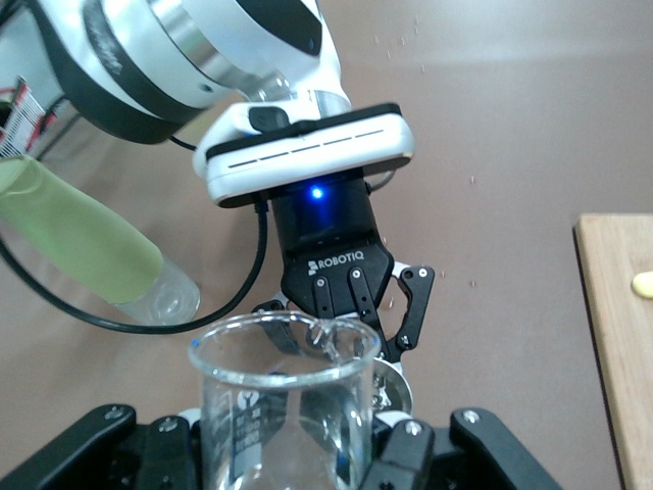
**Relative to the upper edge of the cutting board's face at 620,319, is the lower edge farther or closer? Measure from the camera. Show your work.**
Normal (right, down, forward): [-0.23, -0.52, -0.82]
Result: Closer

